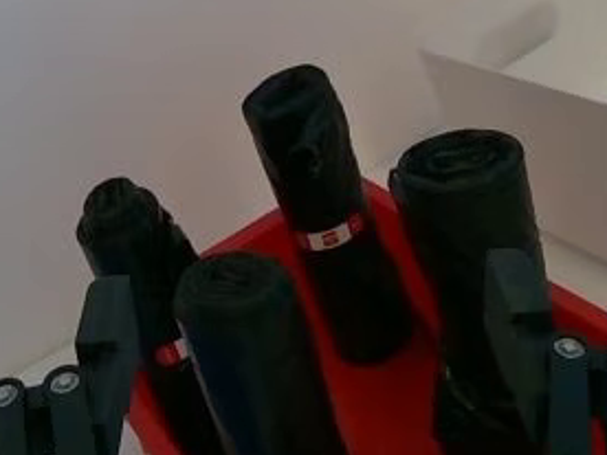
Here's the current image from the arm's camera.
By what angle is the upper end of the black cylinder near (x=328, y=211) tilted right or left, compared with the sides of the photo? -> 20 deg left
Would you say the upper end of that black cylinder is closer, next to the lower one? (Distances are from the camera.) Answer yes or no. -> Yes
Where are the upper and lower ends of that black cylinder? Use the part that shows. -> (x=278, y=73) and (x=381, y=360)
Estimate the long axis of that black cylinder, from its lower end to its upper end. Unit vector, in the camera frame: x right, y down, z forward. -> x=-0.29, y=-0.76, z=-0.59
